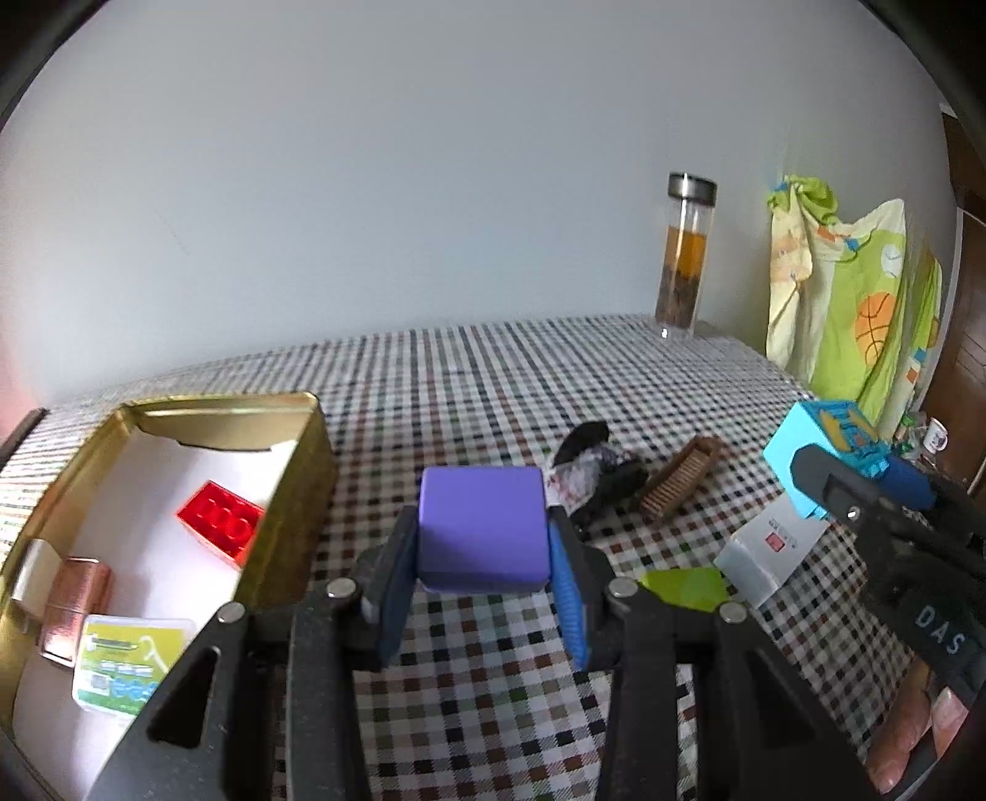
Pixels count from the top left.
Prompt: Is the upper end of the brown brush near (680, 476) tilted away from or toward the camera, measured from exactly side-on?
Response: Away.

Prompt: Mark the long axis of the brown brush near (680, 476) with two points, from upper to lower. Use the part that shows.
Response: (715, 436) and (643, 515)

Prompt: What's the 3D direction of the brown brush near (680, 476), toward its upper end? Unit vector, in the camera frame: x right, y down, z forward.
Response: x=0.76, y=-0.31, z=0.57

